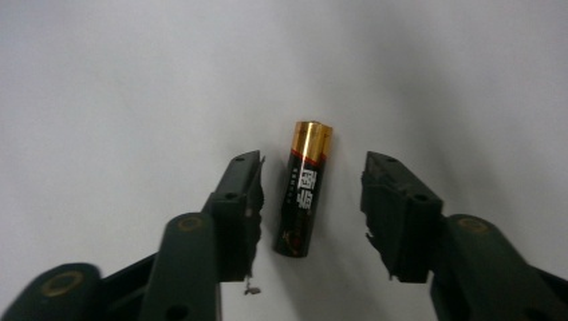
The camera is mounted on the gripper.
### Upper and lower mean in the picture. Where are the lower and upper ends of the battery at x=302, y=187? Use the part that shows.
x=290, y=256 and x=313, y=121

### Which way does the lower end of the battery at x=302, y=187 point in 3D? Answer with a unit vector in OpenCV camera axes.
[-0.17, 0.99, 0.00]

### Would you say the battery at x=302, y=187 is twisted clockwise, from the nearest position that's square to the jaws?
Yes

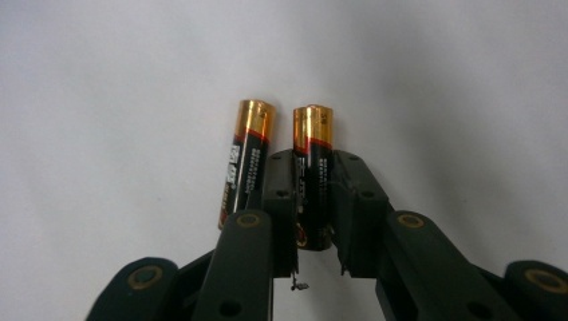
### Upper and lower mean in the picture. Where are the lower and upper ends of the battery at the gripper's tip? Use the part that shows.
x=312, y=249 and x=313, y=104

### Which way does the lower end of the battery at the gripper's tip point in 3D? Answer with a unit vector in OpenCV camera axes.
[-0.01, 1.00, -0.03]

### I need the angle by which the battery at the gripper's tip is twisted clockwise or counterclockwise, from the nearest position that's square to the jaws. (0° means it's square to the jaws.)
0°

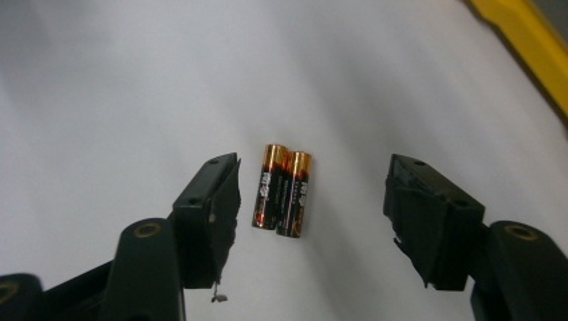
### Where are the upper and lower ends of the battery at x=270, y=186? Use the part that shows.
x=277, y=144 and x=264, y=228

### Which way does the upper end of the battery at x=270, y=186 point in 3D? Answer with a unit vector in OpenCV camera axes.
[0.15, -0.98, 0.14]

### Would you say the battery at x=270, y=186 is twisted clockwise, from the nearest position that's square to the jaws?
Yes

